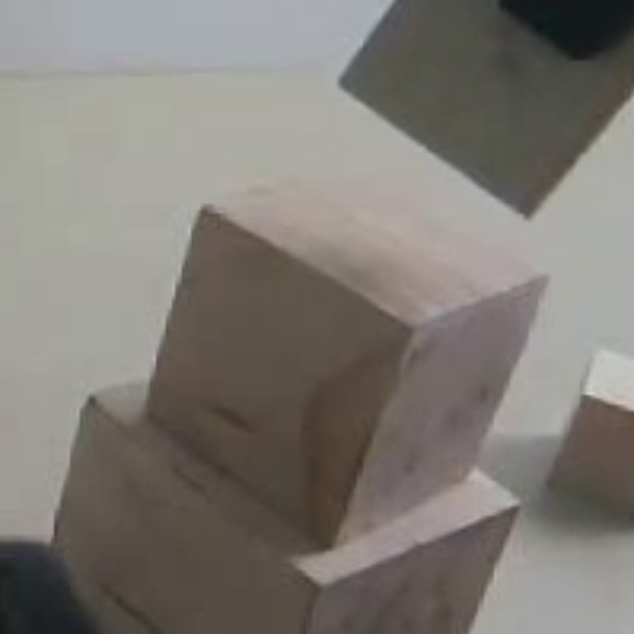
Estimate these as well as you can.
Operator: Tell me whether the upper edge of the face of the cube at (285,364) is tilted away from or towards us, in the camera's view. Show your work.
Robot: Normal (right, down, forward): (-0.58, 0.21, -0.79)
Result: towards
